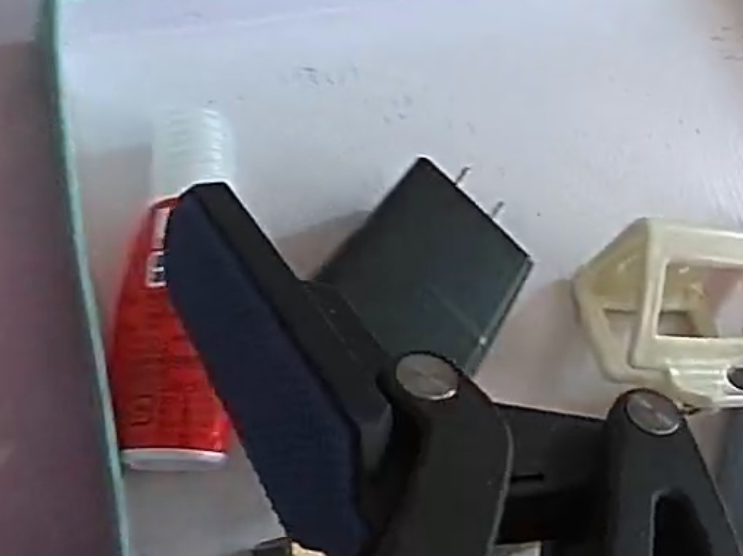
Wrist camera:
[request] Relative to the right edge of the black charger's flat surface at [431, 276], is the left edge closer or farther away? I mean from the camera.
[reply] Closer.
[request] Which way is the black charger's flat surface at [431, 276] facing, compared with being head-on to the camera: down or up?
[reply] Up.
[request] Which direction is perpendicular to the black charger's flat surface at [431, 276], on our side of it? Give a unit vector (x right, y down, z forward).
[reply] (0.46, -0.35, -0.81)
